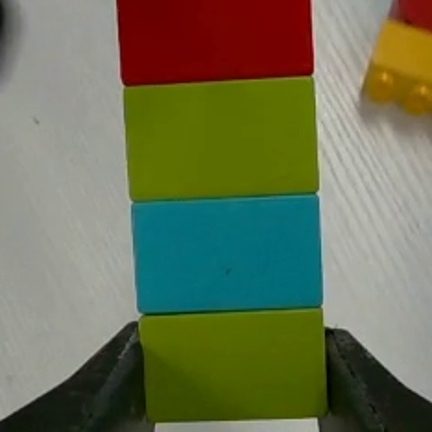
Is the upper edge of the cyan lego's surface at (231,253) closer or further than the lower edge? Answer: Closer.
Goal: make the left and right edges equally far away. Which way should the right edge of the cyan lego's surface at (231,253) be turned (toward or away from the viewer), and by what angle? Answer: Turn it 4° away from the viewer.
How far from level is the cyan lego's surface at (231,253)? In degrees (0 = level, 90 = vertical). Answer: 18°.
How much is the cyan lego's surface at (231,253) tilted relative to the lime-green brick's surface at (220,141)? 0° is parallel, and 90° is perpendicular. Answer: 1°.
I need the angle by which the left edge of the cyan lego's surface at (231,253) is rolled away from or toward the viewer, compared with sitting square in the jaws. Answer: 2° away from the viewer.
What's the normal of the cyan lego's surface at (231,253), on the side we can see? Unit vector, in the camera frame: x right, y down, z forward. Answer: (-0.09, 0.12, -0.99)
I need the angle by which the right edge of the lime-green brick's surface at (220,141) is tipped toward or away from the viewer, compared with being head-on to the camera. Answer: 4° toward the viewer.
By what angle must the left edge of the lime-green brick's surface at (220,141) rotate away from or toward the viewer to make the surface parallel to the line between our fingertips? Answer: Turn it 2° toward the viewer.
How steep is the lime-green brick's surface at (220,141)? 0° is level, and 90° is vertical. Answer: 18°.
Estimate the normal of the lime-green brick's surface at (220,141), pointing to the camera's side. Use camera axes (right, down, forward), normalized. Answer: (-0.08, 0.12, -0.99)
